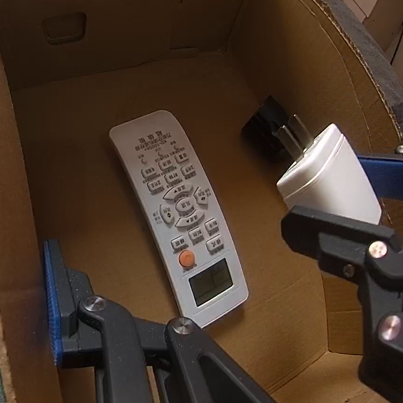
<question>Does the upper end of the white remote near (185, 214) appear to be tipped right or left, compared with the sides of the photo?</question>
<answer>left</answer>
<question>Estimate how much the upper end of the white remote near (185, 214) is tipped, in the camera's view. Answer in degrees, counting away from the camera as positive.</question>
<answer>-2</answer>
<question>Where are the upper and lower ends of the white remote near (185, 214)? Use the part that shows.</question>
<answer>(137, 114) and (220, 319)</answer>
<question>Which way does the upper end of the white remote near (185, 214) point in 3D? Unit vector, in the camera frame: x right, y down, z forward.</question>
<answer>(-0.42, -0.91, -0.02)</answer>
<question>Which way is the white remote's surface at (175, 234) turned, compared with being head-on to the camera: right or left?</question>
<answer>right</answer>
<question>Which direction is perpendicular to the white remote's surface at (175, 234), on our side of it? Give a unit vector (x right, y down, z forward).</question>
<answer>(0.44, -0.18, -0.88)</answer>
